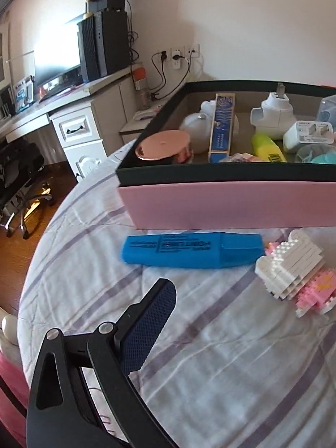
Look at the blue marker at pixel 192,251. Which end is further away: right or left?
Left.
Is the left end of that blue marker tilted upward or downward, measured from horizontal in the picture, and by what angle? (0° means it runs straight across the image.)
0°.
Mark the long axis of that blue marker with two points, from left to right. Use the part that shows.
121,250 and 264,249
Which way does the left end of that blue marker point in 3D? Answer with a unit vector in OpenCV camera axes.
x=-0.94, y=0.03, z=0.34
